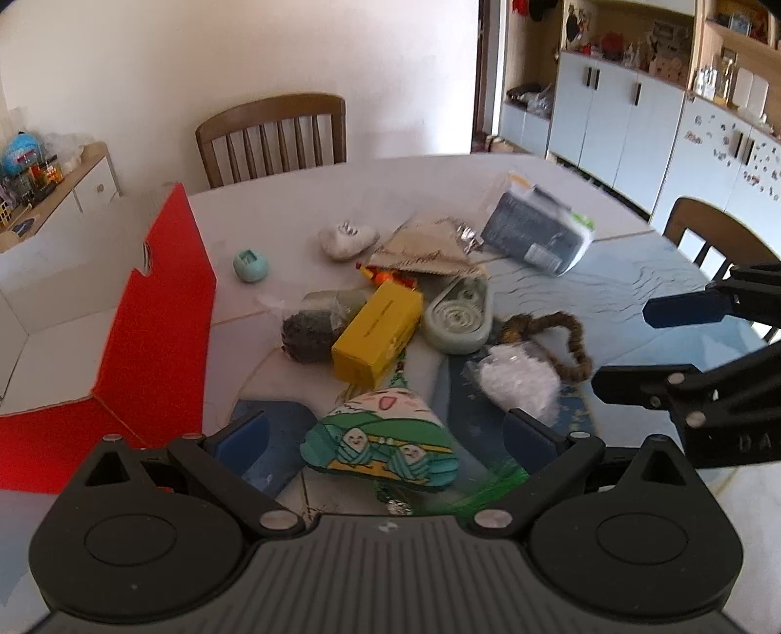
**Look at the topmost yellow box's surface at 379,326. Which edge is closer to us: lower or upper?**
The lower edge

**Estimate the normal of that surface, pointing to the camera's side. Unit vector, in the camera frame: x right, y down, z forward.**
(0.01, -0.66, -0.75)

